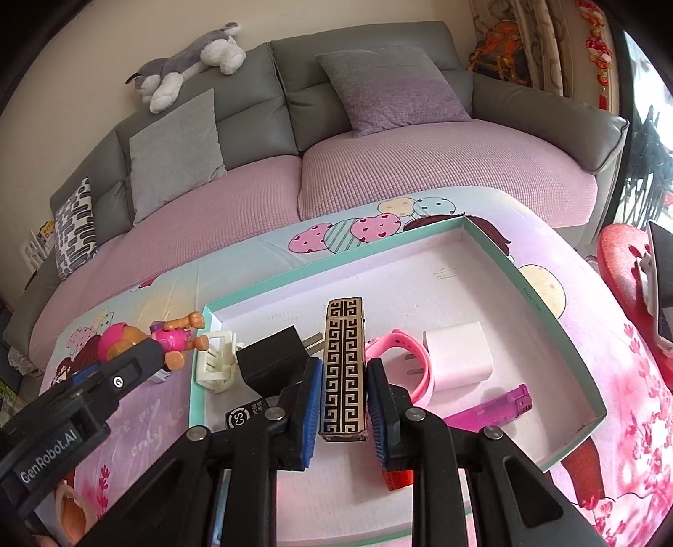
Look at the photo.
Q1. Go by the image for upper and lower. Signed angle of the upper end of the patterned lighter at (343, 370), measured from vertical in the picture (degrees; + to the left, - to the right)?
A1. 0

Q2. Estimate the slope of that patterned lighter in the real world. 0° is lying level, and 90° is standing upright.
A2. 7°.

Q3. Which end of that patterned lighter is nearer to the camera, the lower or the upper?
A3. Lower.

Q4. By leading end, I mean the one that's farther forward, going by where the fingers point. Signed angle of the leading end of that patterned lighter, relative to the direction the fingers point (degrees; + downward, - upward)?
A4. -28

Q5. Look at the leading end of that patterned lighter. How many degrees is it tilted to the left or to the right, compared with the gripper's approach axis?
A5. 0°.

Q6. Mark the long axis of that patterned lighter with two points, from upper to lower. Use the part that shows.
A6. (343, 297) and (344, 441)

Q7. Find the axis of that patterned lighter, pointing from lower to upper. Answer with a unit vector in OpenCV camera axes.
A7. (0.02, -0.61, 0.79)

